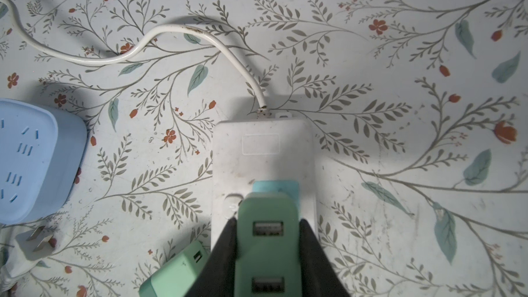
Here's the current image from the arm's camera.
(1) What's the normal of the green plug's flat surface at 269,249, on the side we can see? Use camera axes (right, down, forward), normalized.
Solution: (-0.04, -0.13, -0.99)
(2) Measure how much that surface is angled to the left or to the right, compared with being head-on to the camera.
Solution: 0 degrees
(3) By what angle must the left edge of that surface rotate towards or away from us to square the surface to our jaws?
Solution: Turn it towards us by 1 degree
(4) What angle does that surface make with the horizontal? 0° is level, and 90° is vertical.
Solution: 9 degrees
